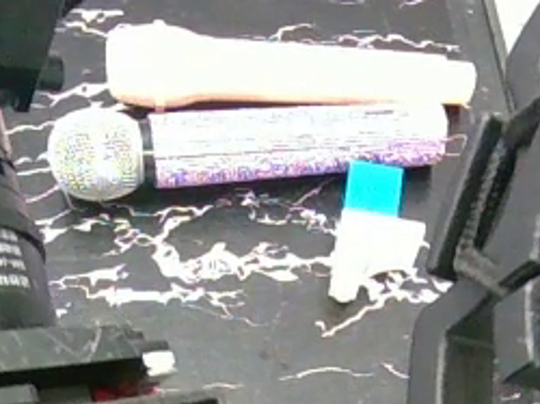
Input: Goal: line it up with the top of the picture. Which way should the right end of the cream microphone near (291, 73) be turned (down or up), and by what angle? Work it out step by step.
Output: Ends: right (474, 84); left (107, 64)
Result: turn it 3 deg up
